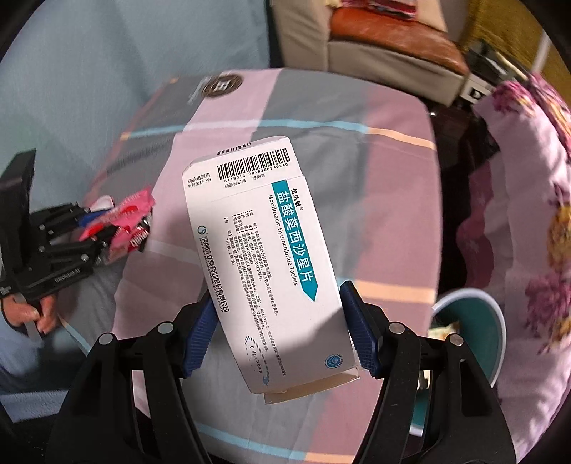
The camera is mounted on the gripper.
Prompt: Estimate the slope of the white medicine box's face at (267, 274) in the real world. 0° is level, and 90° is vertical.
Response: 16 degrees

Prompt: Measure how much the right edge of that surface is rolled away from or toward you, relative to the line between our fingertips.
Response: 0 degrees

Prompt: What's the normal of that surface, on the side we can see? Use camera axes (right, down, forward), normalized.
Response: [0.02, -0.08, -1.00]

